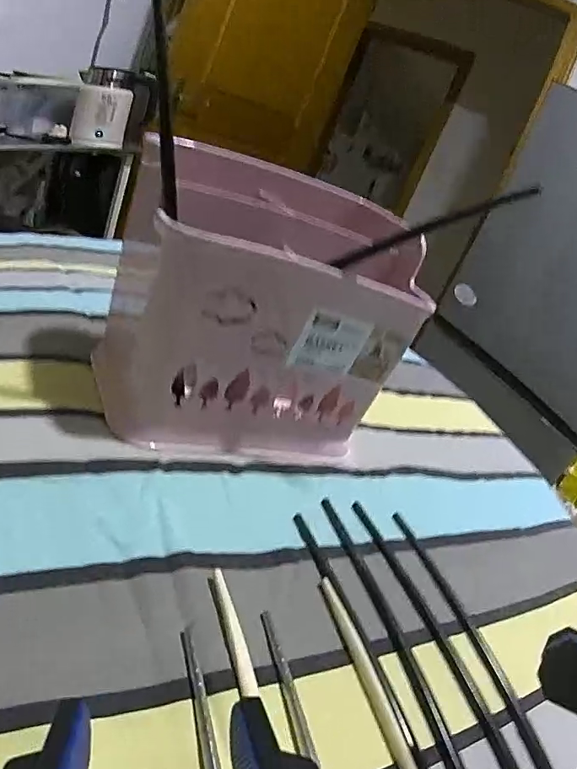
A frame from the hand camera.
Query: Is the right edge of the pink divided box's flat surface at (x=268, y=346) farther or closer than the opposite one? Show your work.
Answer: Normal (right, down, forward): x=0.36, y=0.59, z=-0.72
Result: farther
